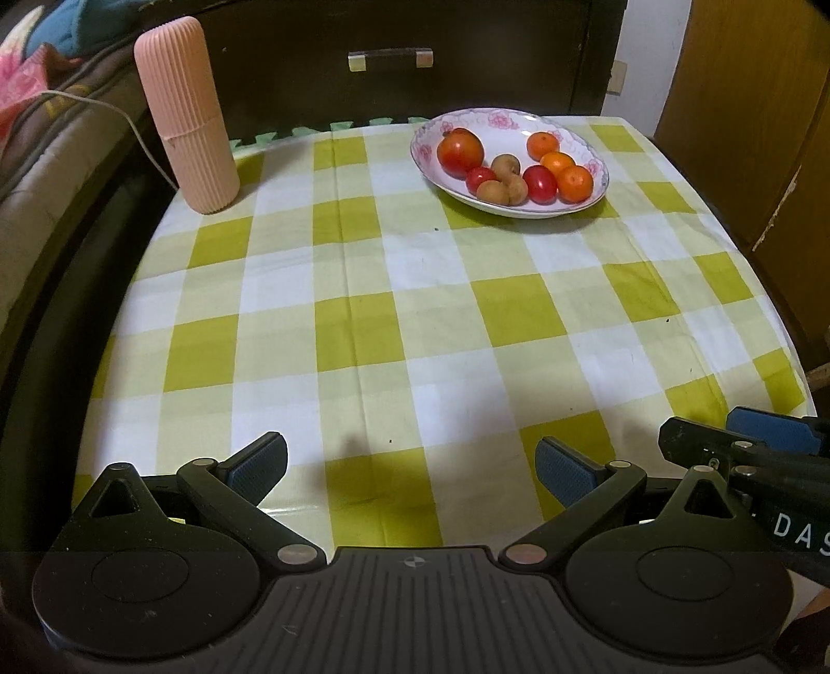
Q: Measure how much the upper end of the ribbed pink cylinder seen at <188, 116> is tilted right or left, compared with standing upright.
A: Right by 1 deg
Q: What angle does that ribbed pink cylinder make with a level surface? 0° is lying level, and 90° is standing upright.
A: 89 deg
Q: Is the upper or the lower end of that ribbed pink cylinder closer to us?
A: The upper end
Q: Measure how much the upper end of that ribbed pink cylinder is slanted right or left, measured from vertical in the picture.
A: Left by 16 deg
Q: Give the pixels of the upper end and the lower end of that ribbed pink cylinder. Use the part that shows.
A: <164, 24> and <219, 209>
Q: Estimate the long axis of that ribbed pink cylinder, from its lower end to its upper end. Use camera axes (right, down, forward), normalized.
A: x=0.04, y=-0.55, z=-0.84
